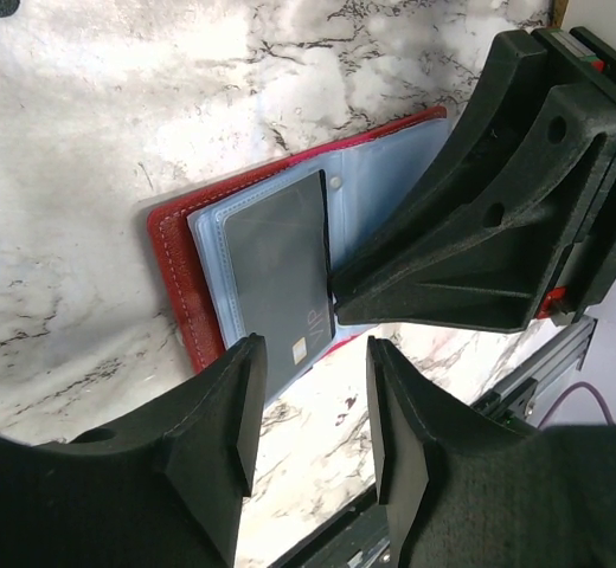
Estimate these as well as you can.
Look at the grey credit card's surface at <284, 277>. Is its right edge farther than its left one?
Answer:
yep
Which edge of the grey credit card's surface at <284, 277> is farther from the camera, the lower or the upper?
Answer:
the lower edge
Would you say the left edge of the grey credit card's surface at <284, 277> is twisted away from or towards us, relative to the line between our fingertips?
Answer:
towards us
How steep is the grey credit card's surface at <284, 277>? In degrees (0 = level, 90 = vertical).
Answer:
4 degrees
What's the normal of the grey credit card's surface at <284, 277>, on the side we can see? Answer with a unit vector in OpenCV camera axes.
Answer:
(0.72, 0.31, -0.62)
